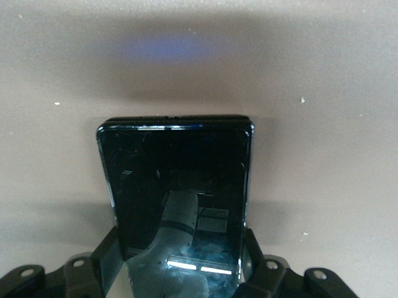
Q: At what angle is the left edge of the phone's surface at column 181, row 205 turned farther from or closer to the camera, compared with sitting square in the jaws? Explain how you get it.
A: Normal (right, down, forward): [-0.04, 0.40, -0.92]
Line between the fingertips: [1.00, -0.01, 0.00]
Result: 3 degrees farther from the camera.
